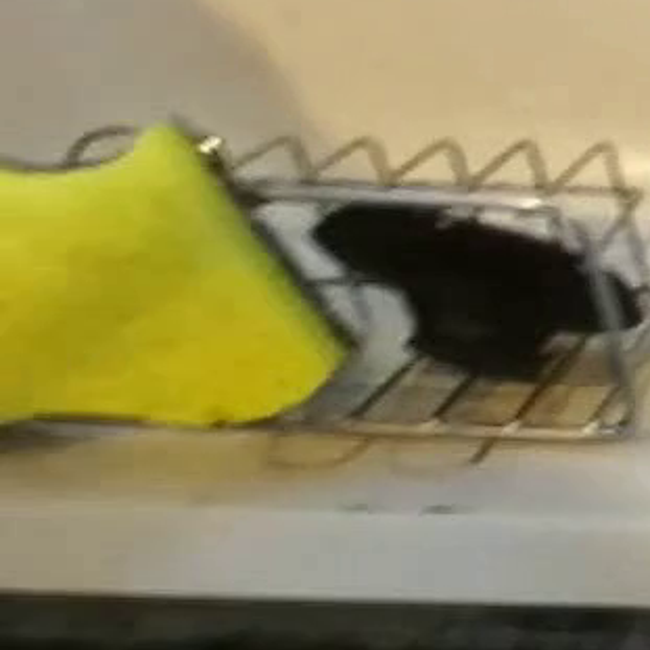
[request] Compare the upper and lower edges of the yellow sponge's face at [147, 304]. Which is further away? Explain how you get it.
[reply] Normal (right, down, forward): [-0.36, 0.46, -0.81]
Result: lower
